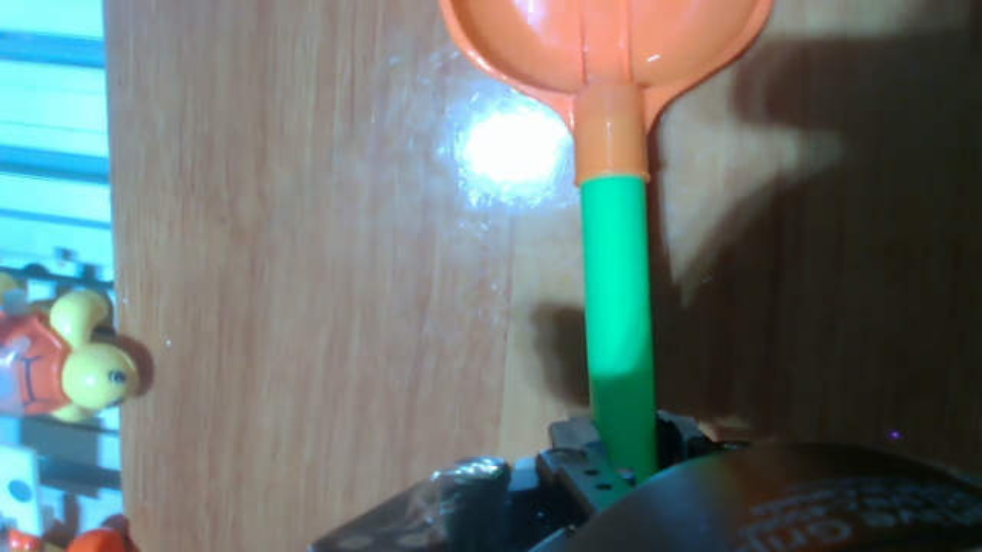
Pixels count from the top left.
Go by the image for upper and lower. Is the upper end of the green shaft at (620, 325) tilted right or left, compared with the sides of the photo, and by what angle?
left by 4 deg

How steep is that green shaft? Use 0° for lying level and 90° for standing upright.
20 deg

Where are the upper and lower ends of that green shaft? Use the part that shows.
(610, 176) and (631, 480)

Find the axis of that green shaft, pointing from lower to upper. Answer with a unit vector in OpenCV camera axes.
[-0.04, -0.99, 0.16]

